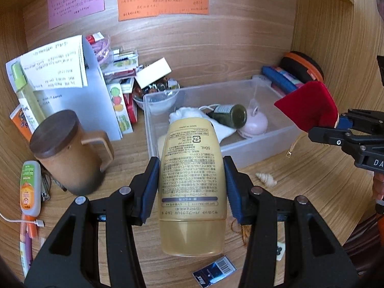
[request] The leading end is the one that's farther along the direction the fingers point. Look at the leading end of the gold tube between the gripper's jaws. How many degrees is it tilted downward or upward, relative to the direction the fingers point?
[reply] 37 degrees up
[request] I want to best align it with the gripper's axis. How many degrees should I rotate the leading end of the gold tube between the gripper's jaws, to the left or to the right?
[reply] turn it 1 degree left
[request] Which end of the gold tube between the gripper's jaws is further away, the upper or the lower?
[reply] upper
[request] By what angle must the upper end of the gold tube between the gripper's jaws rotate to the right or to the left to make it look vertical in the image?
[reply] turn it 1 degree left
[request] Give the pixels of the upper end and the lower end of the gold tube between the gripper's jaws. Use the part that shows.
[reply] (191, 117) and (189, 257)
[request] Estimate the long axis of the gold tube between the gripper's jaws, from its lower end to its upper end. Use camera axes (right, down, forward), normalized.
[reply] (0.01, -0.87, 0.49)
